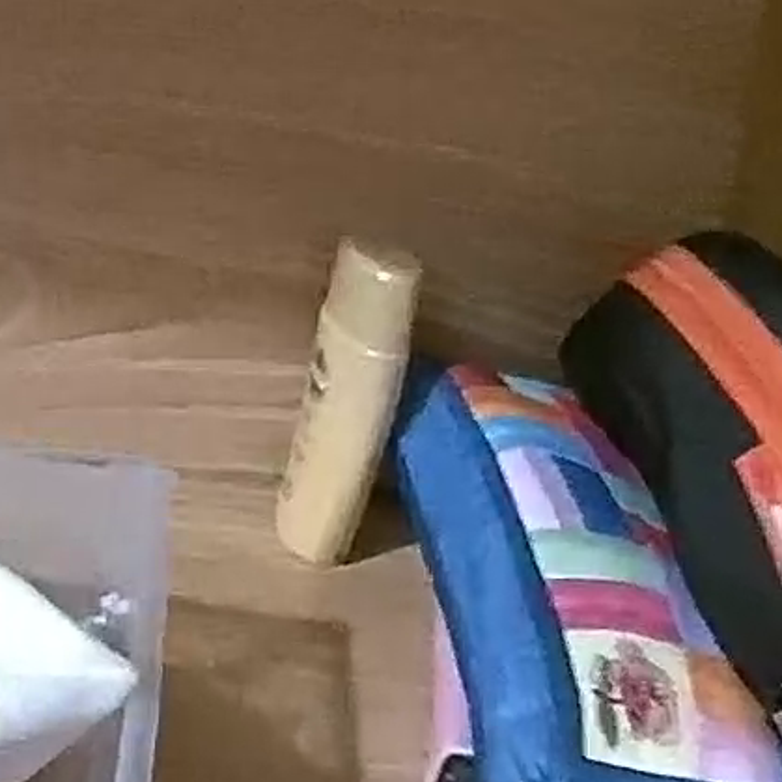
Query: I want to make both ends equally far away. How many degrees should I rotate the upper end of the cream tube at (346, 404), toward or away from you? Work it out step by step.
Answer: Ends: upper (381, 245); lower (303, 561)
Axis, lower to upper (right, down, forward): [0.25, -0.87, -0.42]
Result: Turn it 27 degrees away from me
